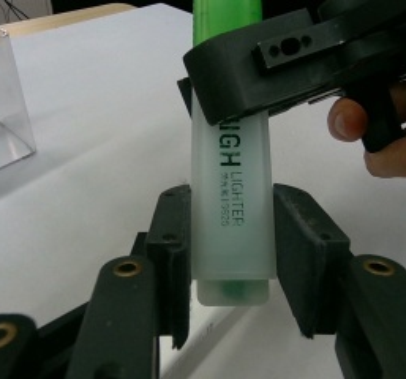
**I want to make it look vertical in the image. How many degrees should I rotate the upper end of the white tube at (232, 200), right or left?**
turn it left by 2°

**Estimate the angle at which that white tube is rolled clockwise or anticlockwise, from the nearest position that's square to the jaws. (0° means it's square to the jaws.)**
clockwise by 2°

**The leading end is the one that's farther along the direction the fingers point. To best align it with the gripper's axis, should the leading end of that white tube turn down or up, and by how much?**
turn it down by 67°

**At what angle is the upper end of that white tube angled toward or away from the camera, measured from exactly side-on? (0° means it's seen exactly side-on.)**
away from the camera by 5°

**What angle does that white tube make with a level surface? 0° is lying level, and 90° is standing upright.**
41°

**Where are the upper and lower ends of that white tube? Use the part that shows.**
(234, 96) and (229, 305)

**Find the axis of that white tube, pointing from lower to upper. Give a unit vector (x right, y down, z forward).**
x=0.04, y=-0.99, z=0.10

